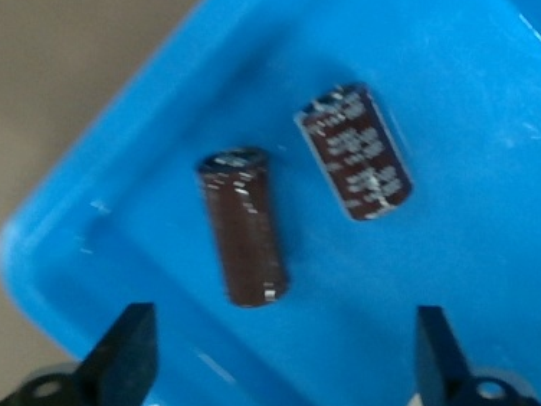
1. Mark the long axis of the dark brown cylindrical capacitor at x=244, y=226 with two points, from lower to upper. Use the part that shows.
x=257, y=306 and x=231, y=149
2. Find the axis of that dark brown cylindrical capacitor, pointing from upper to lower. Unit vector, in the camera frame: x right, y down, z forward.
x=0.14, y=0.91, z=0.39
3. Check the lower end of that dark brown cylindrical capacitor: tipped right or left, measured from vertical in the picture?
right
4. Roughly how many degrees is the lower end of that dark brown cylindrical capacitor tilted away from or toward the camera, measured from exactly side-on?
away from the camera by 25 degrees
